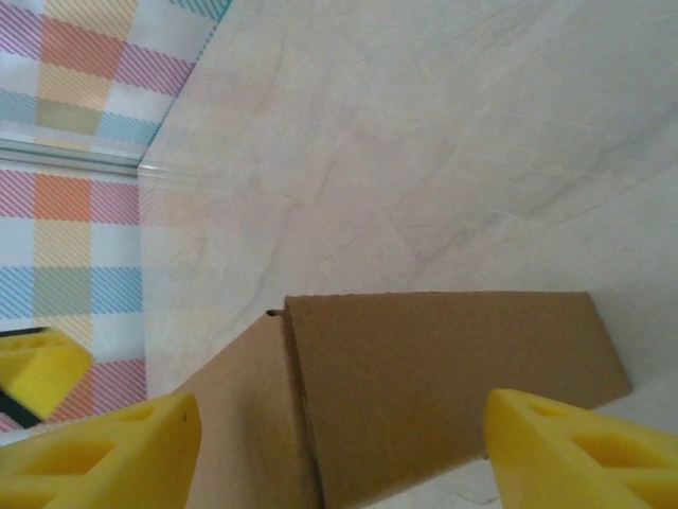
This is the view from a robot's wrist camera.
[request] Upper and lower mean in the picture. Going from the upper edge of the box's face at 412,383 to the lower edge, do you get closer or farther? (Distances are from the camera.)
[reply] Closer.
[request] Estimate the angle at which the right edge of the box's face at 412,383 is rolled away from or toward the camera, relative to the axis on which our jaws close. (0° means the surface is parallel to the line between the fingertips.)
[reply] Away from the camera by 32°.
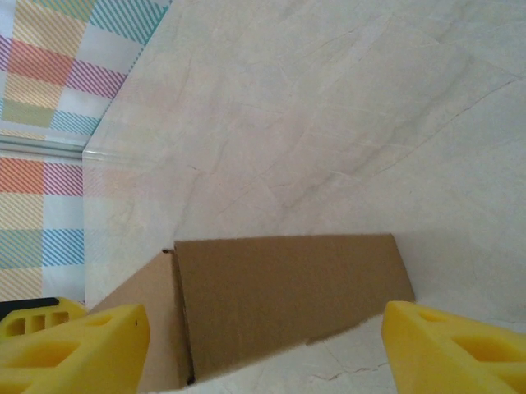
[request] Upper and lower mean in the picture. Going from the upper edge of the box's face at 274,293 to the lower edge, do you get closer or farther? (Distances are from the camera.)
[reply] Closer.
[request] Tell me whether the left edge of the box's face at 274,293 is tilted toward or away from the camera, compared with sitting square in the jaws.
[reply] Toward the camera.
